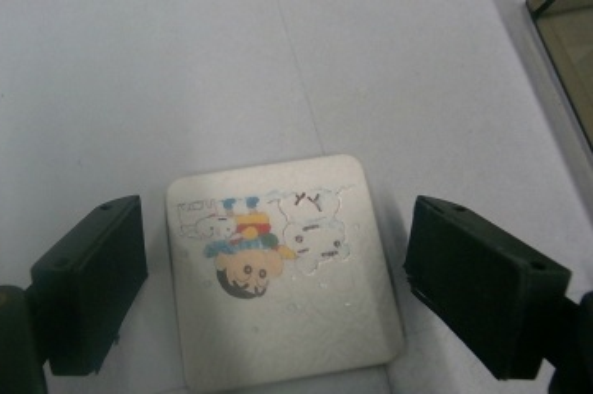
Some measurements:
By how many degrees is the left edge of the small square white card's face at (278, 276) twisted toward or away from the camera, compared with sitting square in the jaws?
1° away
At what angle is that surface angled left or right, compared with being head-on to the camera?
5° right
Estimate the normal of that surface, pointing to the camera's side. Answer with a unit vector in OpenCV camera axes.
(0.13, -0.19, -0.97)
